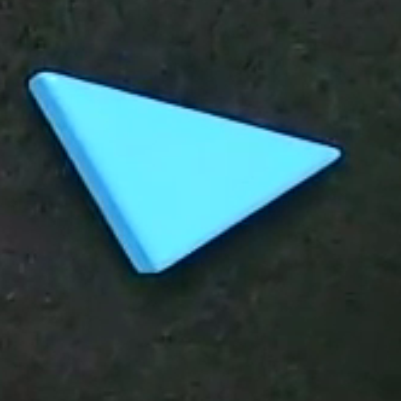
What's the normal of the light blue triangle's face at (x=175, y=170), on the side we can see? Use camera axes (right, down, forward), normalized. [0.41, -0.17, -0.90]
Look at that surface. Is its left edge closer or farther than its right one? Closer
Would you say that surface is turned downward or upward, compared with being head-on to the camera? Upward
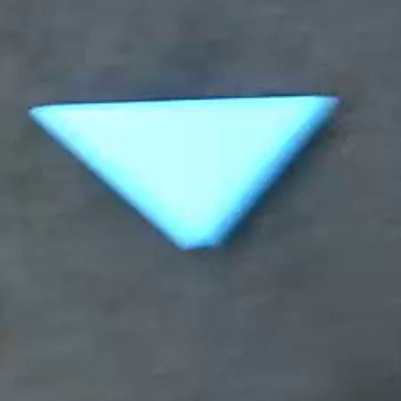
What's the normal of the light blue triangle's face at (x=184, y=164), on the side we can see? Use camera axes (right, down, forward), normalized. [-0.04, -0.07, -1.00]
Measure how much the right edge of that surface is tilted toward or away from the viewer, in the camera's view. 3 degrees toward the viewer
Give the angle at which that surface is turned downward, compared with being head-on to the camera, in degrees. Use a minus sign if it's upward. -6
